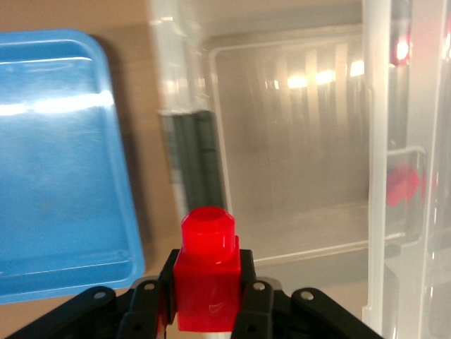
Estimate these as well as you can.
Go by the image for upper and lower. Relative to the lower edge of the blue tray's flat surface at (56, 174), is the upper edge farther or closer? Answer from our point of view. Closer
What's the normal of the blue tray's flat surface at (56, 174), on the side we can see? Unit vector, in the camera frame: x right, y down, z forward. x=0.09, y=0.25, z=-0.96
